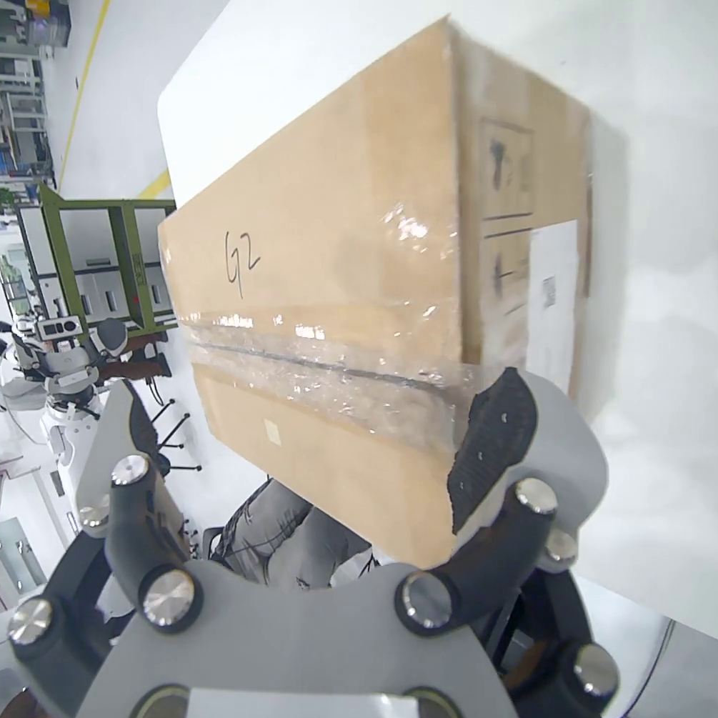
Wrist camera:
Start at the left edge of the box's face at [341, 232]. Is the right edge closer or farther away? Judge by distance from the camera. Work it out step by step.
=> Normal (right, down, forward): x=-0.67, y=0.29, z=-0.68
Result: Closer.
